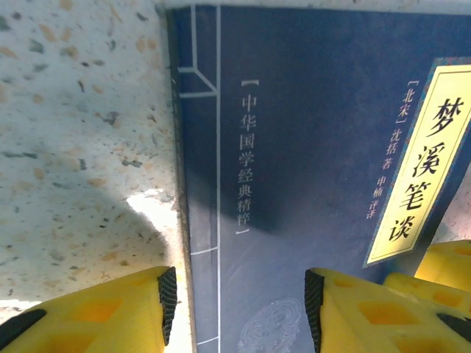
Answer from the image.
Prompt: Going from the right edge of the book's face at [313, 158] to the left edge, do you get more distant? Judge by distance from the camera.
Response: No

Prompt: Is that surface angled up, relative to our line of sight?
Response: No

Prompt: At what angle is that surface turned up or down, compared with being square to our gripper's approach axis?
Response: 2 degrees down

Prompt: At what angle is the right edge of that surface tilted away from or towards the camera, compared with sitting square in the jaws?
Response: 23 degrees away

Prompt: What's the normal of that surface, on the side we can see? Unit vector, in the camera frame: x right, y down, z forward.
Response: x=0.37, y=0.45, z=-0.81

